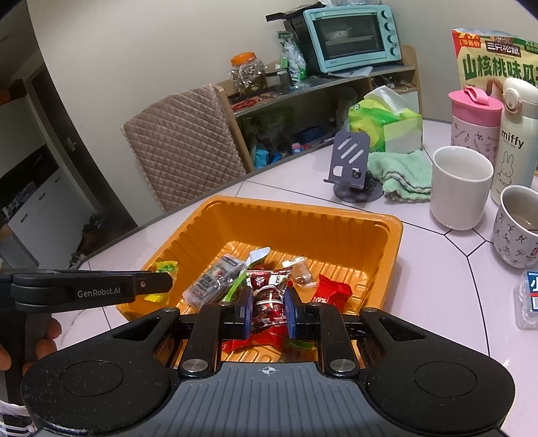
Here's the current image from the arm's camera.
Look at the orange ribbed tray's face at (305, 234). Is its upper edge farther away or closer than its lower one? closer
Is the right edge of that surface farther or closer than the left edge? closer
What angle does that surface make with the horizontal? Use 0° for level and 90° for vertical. 76 degrees
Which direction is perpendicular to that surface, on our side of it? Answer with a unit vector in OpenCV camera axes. [-0.56, 0.46, -0.69]
